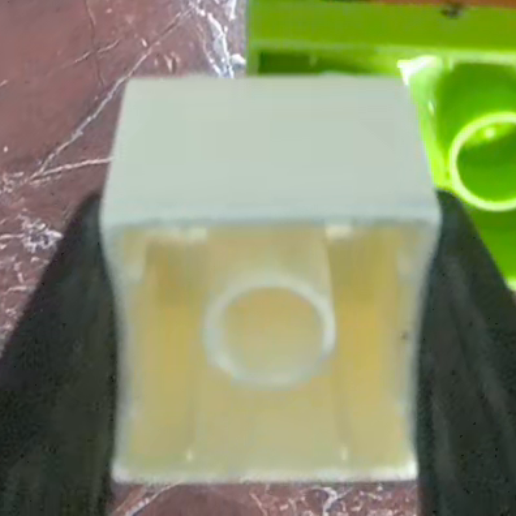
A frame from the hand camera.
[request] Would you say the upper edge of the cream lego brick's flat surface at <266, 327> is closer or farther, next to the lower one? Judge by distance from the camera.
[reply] closer
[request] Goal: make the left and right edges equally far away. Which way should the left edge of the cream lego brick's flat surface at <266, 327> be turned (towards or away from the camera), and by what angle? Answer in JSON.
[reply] {"turn": "away", "degrees": 1}
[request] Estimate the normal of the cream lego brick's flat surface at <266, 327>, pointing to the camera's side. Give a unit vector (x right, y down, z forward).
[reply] x=0.01, y=0.62, z=-0.78
